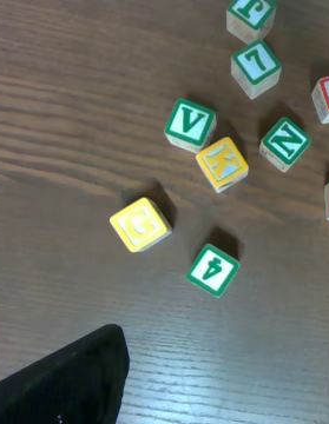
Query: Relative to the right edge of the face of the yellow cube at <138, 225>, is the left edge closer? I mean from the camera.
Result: nope
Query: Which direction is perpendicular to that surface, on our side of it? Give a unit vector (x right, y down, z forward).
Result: [-0.17, -0.07, -0.98]
